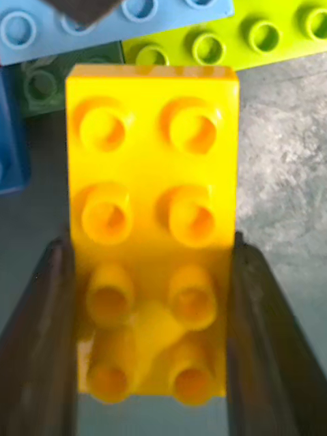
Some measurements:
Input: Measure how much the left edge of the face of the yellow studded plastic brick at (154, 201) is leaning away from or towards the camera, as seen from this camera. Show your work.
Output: Normal (right, down, forward): [0.01, 0.45, -0.89]
Result: 1 degree away
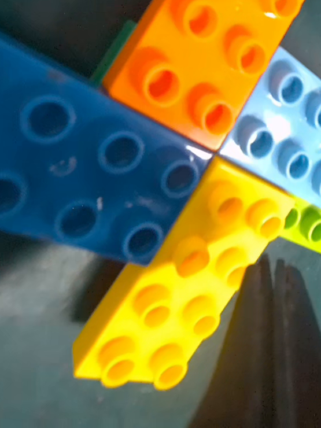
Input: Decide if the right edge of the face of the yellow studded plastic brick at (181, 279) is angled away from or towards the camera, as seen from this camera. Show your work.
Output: Normal (right, down, forward): [0.21, 0.53, -0.82]
Result: away
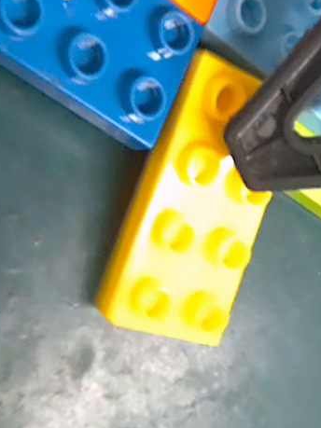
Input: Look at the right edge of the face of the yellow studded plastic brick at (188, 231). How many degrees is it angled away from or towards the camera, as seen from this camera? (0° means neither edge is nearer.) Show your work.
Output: Normal (right, down, forward): [0.39, 0.18, -0.90]
Result: 26 degrees away
